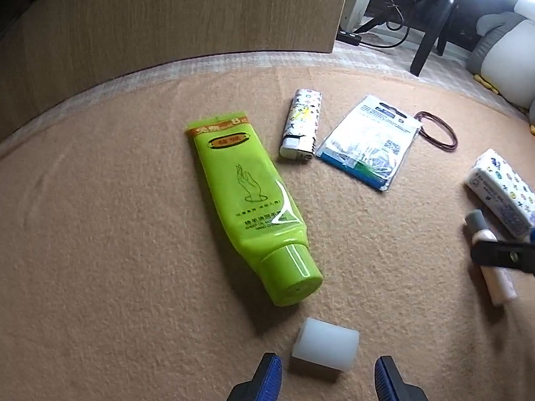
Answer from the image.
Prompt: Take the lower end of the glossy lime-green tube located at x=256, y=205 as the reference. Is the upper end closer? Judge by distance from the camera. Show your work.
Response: Ends: upper x=213, y=111; lower x=302, y=299
Axis, lower to upper (right, down, forward): (-0.36, -0.70, 0.62)
Result: No

